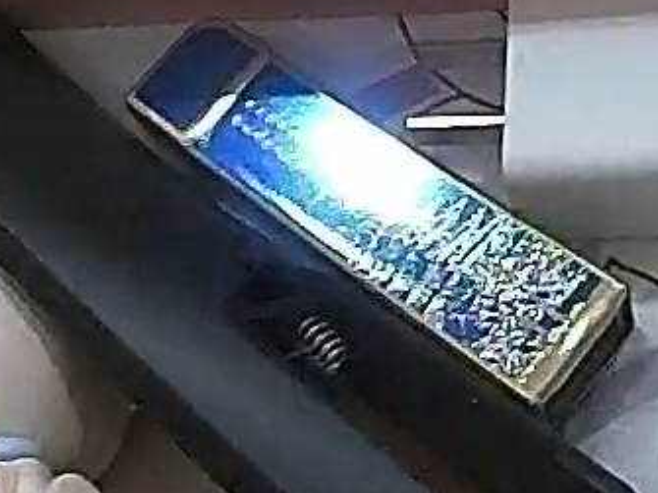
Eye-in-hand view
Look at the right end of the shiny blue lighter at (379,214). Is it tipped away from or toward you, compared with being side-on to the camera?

Toward.

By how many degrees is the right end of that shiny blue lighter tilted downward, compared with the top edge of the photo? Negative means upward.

35

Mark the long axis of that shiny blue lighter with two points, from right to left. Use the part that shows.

(604,369) and (158,53)

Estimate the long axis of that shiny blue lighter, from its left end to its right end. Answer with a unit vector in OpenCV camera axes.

x=0.72, y=0.53, z=-0.45

